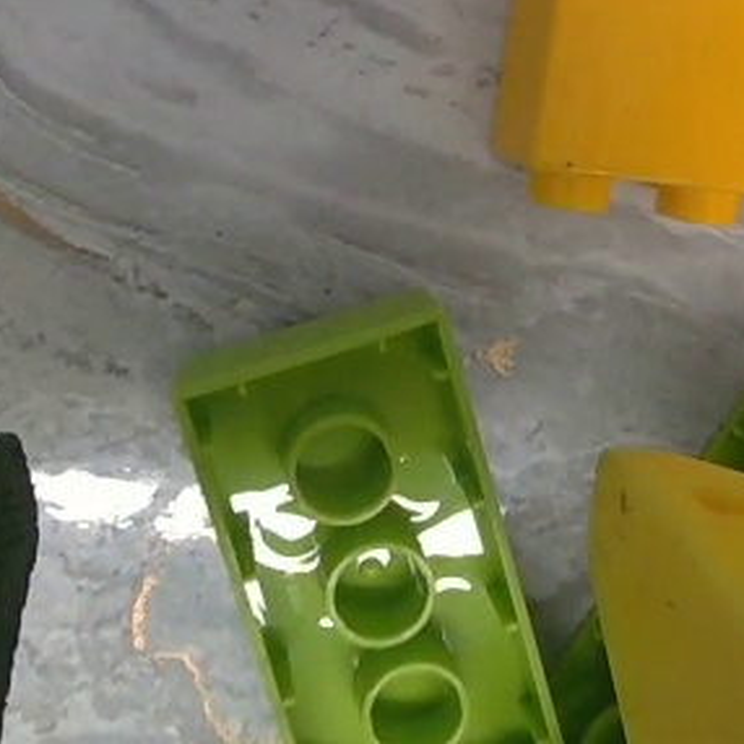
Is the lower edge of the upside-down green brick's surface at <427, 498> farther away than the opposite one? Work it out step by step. Normal (right, down, forward): (0.13, 0.38, -0.91)
Result: yep
